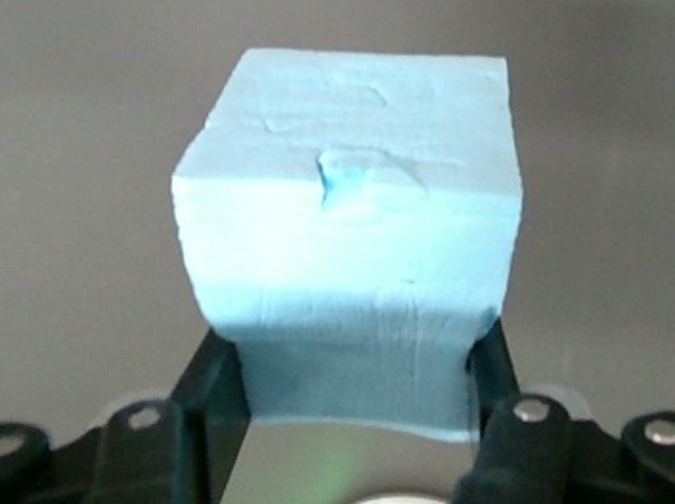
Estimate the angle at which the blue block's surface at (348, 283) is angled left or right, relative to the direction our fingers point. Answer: 5° left
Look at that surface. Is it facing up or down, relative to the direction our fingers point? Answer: Down
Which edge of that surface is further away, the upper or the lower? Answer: Lower
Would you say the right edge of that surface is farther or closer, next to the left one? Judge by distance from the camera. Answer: Closer
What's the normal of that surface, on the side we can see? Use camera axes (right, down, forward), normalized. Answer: x=-0.15, y=0.60, z=-0.78
